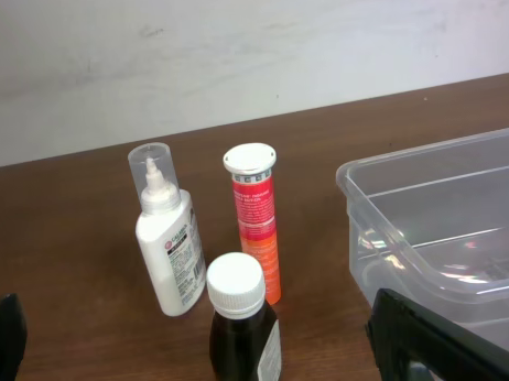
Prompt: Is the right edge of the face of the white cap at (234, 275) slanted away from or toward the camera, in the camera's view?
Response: Toward

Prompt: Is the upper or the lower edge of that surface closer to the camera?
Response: Lower

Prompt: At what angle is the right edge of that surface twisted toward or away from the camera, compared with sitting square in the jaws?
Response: 11° toward

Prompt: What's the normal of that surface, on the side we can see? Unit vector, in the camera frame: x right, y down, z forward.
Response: (-0.09, -0.80, -0.60)

